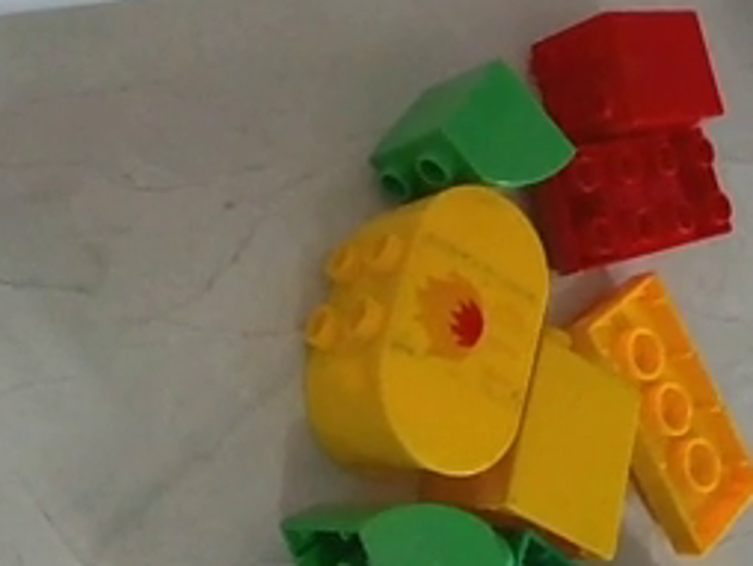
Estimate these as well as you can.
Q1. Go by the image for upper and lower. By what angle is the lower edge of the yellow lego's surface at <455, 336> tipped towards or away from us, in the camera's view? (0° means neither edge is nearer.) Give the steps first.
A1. Normal (right, down, forward): (0.54, -0.15, -0.83)
Result: 9° towards

